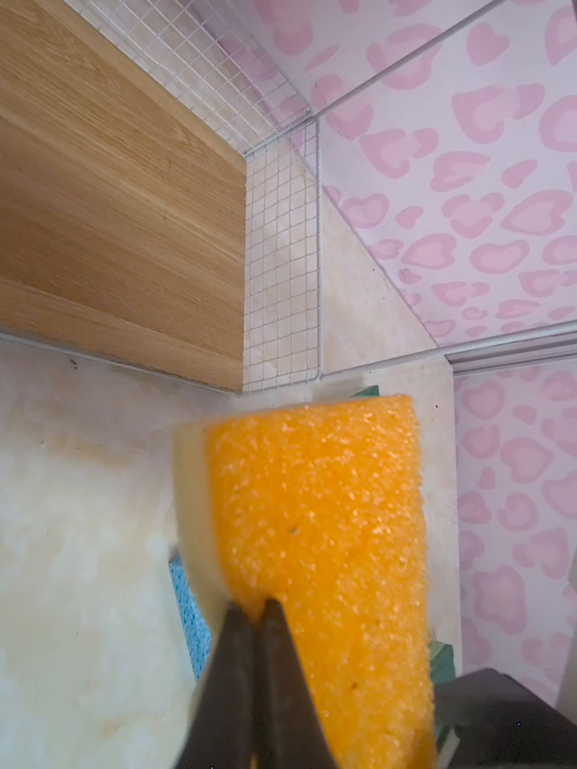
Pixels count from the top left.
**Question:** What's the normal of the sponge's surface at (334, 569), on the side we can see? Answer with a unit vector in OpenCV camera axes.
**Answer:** [0.57, -0.04, -0.82]

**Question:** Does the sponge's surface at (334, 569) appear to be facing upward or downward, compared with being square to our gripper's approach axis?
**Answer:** Up.

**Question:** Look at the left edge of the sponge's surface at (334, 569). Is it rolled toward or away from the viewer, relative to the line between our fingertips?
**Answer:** Toward.

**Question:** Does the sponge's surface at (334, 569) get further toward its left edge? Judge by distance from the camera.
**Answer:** No.

